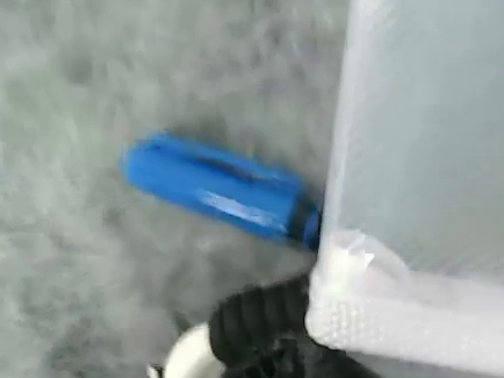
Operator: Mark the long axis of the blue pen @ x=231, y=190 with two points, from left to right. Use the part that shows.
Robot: x=128, y=151 and x=324, y=225
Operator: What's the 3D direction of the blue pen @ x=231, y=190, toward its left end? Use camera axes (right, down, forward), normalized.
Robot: (-0.90, -0.32, 0.29)
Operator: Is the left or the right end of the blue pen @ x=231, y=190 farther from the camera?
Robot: Left
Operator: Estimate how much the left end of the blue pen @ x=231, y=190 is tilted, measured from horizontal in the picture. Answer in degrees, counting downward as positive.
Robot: -21
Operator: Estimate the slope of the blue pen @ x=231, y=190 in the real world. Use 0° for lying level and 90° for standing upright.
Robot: 1°
